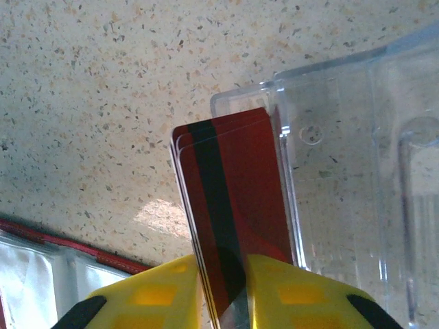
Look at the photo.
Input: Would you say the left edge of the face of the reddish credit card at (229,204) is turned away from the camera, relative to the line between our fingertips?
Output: No.
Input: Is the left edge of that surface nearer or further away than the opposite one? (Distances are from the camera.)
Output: Nearer.
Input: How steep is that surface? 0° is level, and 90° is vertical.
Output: 62°.
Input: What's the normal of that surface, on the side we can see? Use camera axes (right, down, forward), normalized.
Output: x=0.67, y=0.00, z=-0.74
